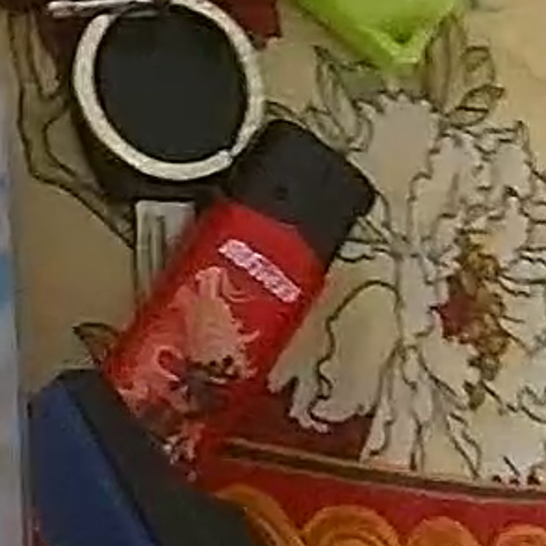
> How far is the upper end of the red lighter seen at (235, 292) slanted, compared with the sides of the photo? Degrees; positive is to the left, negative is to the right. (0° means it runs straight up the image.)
-31
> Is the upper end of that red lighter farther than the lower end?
Yep.
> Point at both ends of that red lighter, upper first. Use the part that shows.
(321, 139) and (140, 441)
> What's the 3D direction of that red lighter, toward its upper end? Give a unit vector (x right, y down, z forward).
(0.47, -0.80, 0.37)
